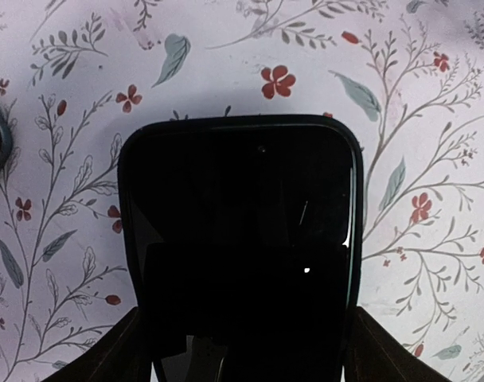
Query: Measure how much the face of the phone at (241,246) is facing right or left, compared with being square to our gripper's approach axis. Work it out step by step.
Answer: Normal (right, down, forward): [-0.04, 0.11, -0.99]
Fingers: [0.02, -0.44, 0.90]
Result: left by 1°
